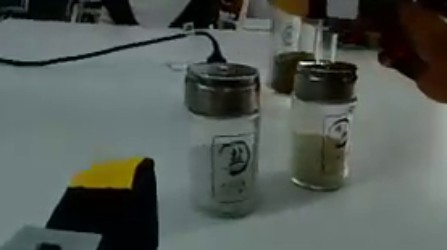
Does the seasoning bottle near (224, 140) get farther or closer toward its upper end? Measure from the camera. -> Closer
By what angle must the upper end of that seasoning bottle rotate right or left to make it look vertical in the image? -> Turn it 2 degrees left
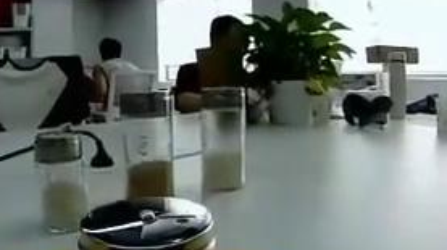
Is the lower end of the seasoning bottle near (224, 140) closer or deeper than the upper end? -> Deeper
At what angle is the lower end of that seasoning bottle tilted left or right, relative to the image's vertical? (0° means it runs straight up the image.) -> 1 degree left
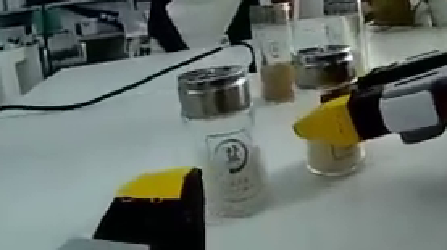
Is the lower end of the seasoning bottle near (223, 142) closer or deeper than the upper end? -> Deeper
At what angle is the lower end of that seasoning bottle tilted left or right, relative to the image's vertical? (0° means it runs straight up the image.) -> 14 degrees right
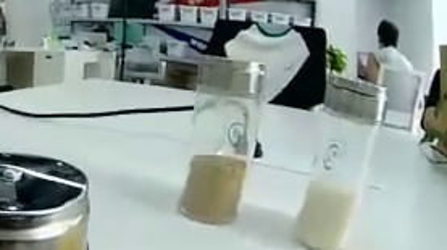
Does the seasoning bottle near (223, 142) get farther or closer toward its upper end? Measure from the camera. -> Closer
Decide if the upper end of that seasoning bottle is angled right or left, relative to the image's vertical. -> Right
